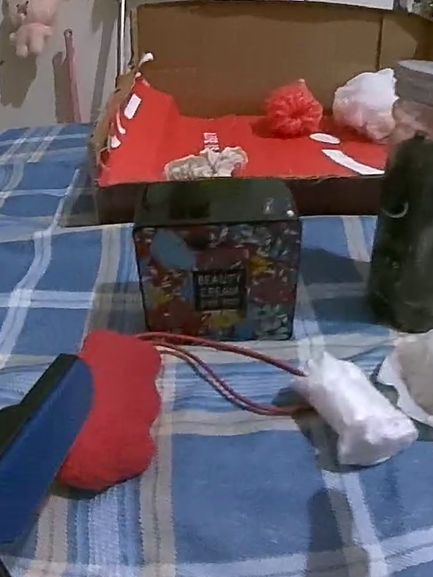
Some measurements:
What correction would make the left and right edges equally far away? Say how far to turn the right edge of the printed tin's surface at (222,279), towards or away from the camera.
turn it 4° towards the camera
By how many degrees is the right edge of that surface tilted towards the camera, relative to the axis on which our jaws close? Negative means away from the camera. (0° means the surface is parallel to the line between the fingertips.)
-9
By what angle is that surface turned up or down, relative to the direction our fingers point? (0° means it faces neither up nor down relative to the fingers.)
15° down
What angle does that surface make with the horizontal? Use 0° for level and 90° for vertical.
90°
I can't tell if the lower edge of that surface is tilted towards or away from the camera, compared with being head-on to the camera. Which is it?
away
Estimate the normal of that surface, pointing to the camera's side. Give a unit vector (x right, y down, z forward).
[0.05, 0.62, -0.79]
